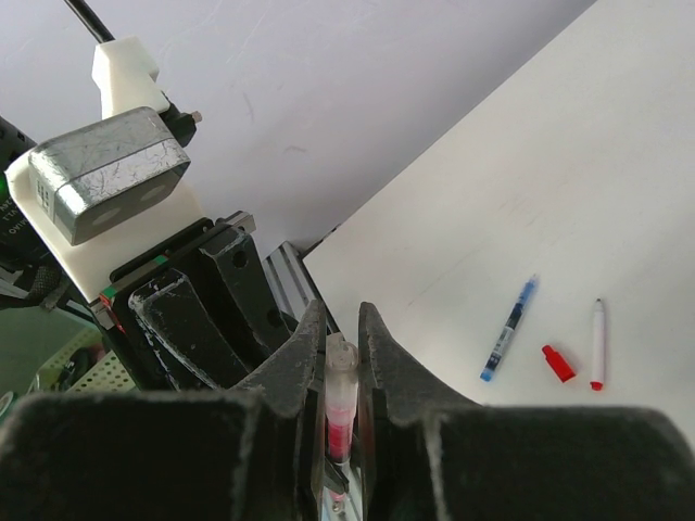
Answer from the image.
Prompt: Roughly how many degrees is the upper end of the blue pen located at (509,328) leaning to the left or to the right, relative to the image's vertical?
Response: 25° to the right

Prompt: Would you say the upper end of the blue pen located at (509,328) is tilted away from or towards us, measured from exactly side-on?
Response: Away from us

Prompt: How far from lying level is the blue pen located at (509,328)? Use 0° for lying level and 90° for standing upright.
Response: 1°

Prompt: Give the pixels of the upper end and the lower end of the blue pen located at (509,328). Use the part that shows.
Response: (534,275) and (485,380)

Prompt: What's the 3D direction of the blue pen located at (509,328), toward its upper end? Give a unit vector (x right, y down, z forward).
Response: x=0.51, y=-0.82, z=0.27

